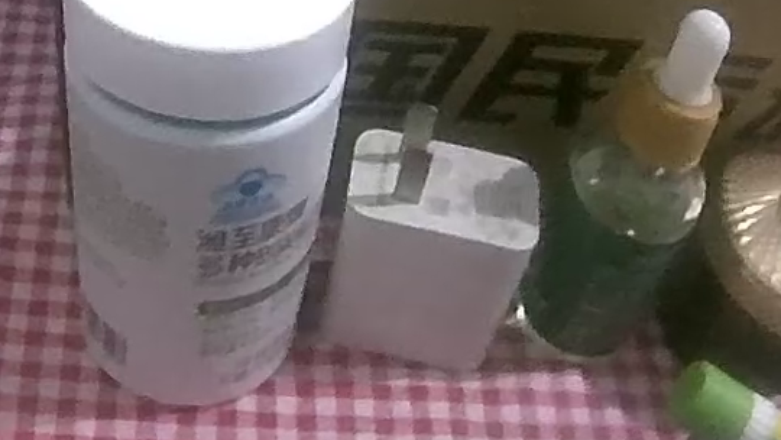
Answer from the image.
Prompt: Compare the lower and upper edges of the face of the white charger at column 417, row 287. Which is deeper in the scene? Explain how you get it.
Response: Normal (right, down, forward): (-0.09, 0.71, -0.70)
Result: lower

